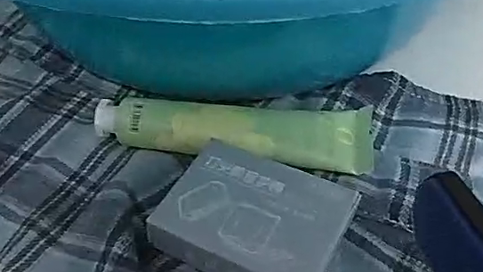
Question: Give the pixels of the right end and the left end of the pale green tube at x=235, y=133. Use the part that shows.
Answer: x=376, y=145 and x=94, y=115

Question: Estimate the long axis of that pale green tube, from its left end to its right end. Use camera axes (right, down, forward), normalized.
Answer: (0.99, 0.11, -0.08)

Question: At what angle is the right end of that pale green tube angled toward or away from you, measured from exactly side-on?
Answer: 5° toward me

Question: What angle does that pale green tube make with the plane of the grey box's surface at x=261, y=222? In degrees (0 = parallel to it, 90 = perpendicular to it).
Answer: 2°

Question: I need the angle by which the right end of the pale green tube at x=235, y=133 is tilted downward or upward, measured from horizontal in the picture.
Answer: 6° downward

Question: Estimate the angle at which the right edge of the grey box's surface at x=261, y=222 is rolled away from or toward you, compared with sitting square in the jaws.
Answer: 6° toward me

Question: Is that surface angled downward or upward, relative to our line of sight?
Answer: upward

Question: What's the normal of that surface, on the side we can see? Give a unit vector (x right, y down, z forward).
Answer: (-0.02, -0.66, -0.75)

